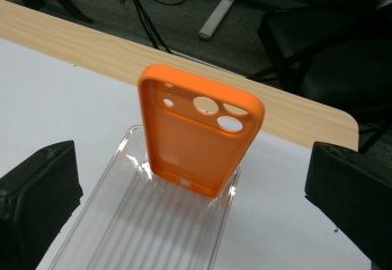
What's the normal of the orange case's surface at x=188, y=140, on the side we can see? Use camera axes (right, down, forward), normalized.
[-0.34, 0.77, -0.54]
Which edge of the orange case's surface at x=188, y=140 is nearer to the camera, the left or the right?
the right edge
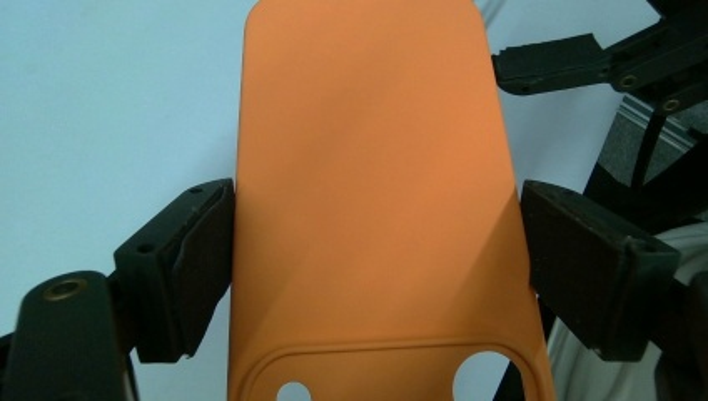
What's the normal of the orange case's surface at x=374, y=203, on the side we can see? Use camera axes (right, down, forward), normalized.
[0.00, -0.24, -0.97]
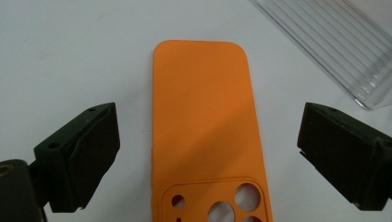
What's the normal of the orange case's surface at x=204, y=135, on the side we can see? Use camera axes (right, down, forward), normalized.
[0.13, -0.34, -0.93]
